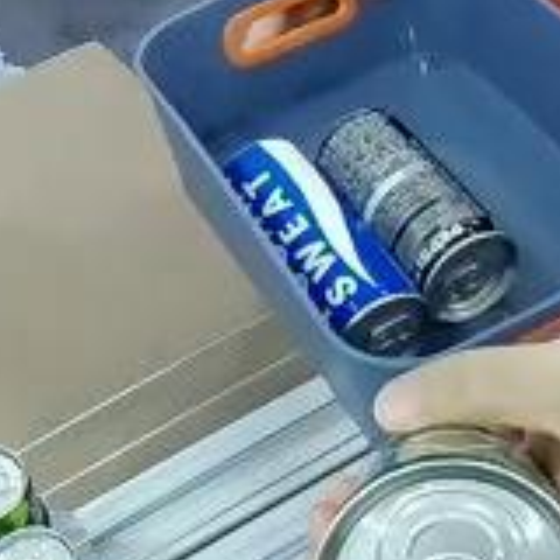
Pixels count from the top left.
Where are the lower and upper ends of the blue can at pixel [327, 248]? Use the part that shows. [407, 351] and [246, 146]
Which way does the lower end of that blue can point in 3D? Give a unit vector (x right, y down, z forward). (0.45, 0.62, -0.65)
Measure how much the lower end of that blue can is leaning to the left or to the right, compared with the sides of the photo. to the right by 38°
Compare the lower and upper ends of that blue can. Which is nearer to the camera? the lower end
